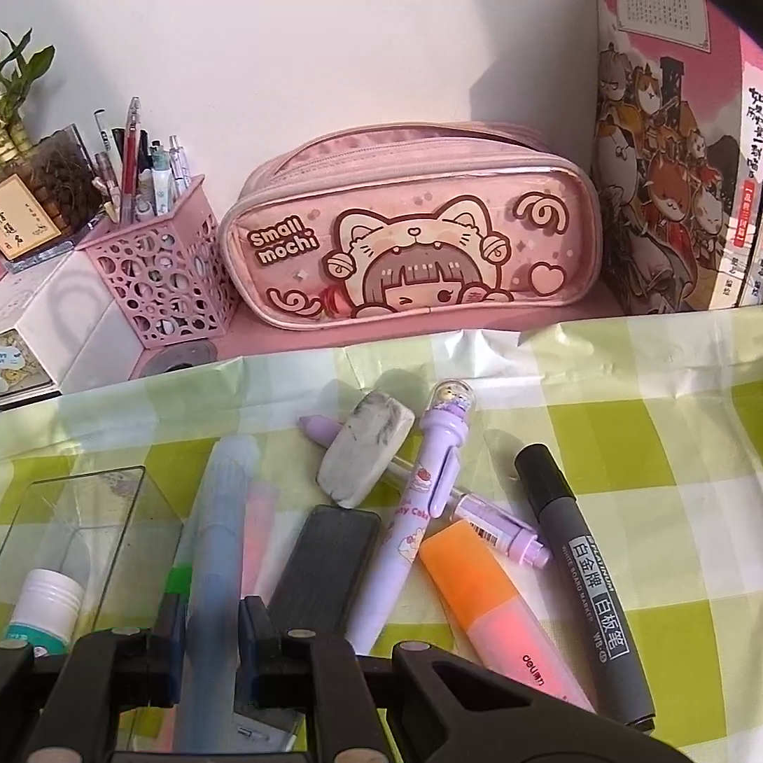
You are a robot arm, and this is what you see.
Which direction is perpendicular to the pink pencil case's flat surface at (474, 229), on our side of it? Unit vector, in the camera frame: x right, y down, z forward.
(0.07, 0.60, -0.80)
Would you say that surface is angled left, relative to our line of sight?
No.
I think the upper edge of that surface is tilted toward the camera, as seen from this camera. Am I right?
Yes.
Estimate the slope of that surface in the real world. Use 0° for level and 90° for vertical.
87°.
